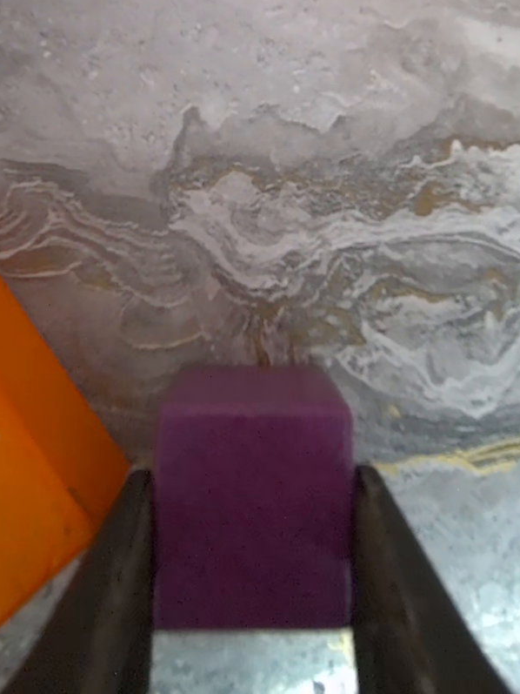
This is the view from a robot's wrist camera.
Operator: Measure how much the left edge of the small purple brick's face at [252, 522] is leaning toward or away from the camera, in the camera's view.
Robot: Toward the camera by 3°.
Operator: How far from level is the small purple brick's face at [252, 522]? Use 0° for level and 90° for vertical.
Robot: 3°.
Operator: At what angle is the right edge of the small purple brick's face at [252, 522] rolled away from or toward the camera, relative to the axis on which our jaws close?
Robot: Away from the camera by 3°.
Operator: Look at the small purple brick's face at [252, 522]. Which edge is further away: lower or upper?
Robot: The lower edge.
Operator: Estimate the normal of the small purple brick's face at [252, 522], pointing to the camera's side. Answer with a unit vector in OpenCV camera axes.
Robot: x=0.06, y=0.15, z=-0.99
